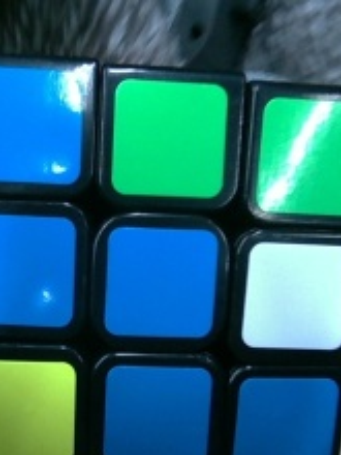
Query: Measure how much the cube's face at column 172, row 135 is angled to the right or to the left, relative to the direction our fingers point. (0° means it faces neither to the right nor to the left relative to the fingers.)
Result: To the left by 1°.
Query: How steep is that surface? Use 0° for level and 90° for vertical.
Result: 45°.
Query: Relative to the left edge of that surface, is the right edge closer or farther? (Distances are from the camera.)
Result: Farther.
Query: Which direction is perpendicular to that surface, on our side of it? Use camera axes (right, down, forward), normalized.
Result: x=0.14, y=0.23, z=-0.96
